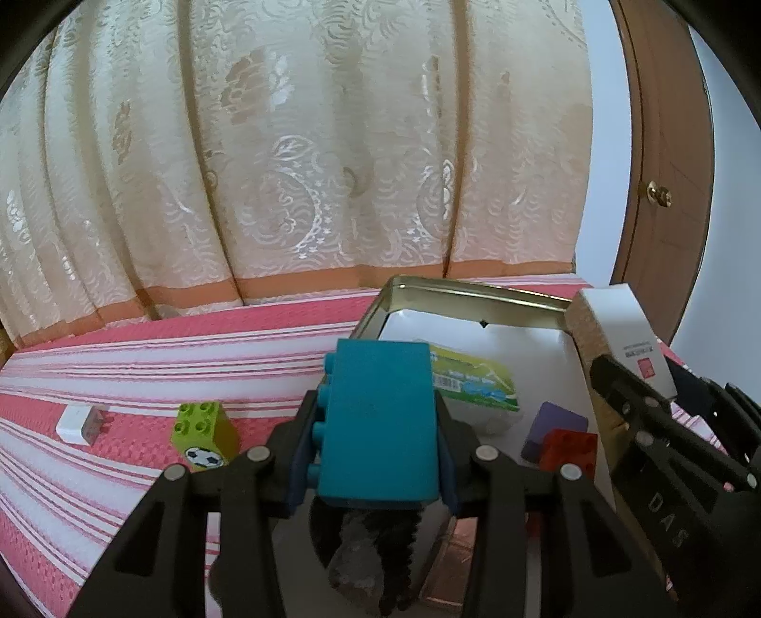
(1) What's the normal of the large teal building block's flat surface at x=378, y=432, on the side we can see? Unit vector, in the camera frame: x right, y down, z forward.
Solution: x=0.04, y=-0.71, z=-0.70
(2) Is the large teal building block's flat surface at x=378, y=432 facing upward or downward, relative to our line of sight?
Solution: up
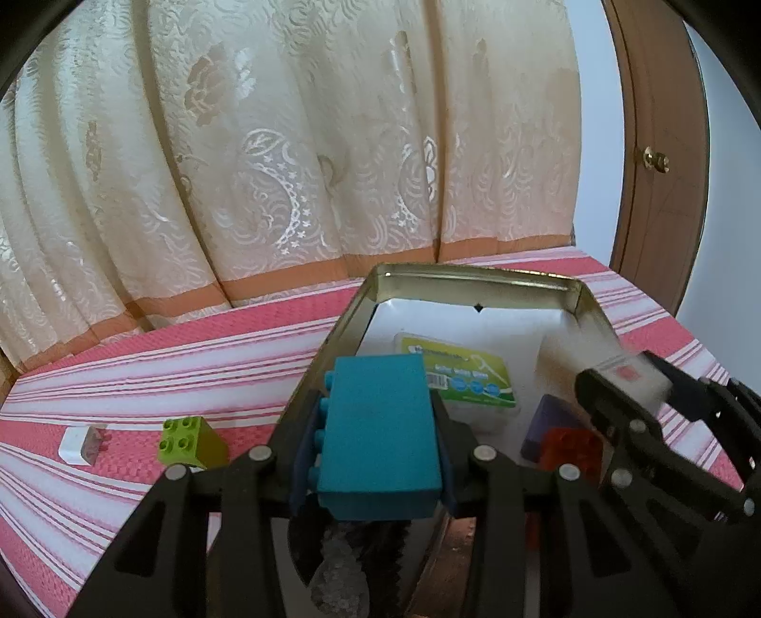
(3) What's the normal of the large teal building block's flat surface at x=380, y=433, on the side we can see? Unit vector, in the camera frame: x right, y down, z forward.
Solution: x=-0.03, y=-0.81, z=-0.58
